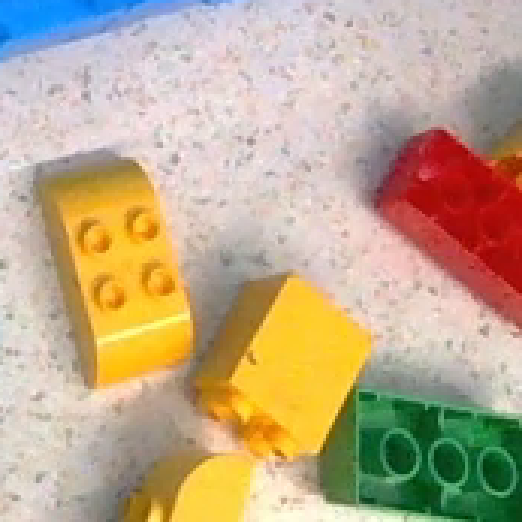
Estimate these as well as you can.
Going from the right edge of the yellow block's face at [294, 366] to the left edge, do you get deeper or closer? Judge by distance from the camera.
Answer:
Closer
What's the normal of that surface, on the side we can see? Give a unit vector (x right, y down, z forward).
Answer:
x=0.41, y=-0.12, z=-0.90
